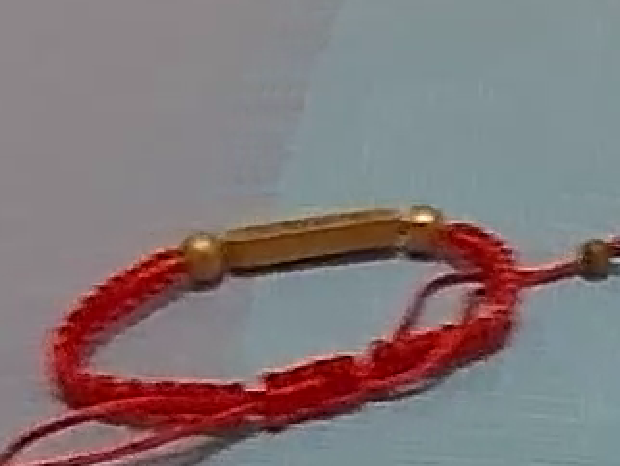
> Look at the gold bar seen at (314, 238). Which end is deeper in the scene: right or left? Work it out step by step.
Ends: right (407, 226); left (222, 253)
Axis, left to right (right, down, forward): (0.98, -0.14, 0.17)
Result: Right
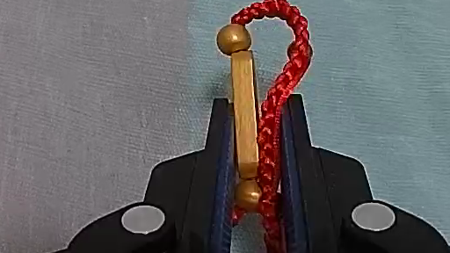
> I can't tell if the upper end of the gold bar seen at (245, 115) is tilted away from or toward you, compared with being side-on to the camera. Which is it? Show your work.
Ends: upper (241, 50); lower (248, 179)
Axis, lower to upper (right, down, forward): (-0.03, -0.88, 0.48)
Result: Away
